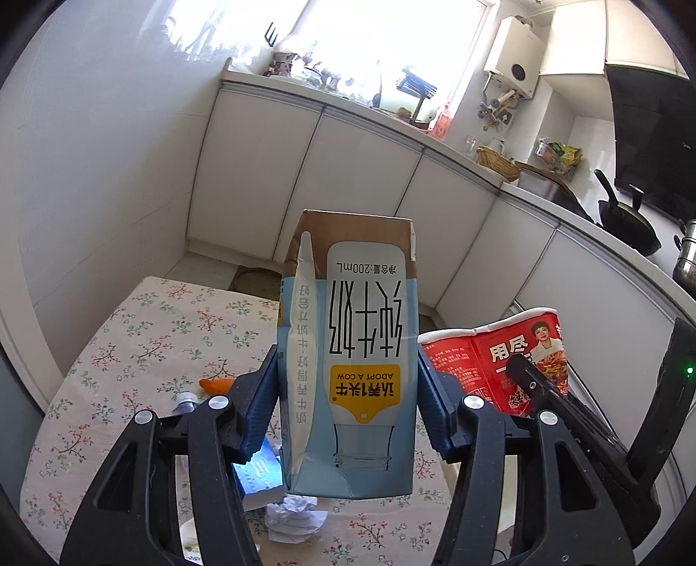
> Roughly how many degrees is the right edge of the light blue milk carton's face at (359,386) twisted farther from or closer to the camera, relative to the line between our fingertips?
2 degrees closer to the camera
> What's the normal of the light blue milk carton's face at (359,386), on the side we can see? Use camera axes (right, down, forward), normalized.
x=-0.02, y=-0.35, z=-0.94
